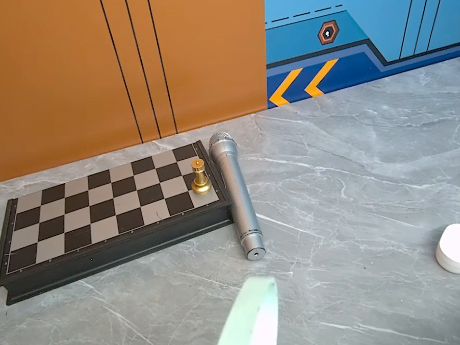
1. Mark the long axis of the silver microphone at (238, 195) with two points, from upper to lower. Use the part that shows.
(218, 132) and (258, 259)
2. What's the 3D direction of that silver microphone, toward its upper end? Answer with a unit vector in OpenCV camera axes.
(-0.22, -0.66, 0.72)
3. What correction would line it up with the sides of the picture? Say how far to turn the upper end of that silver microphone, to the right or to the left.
turn it right by 18 degrees
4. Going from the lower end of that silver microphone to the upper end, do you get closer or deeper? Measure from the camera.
deeper
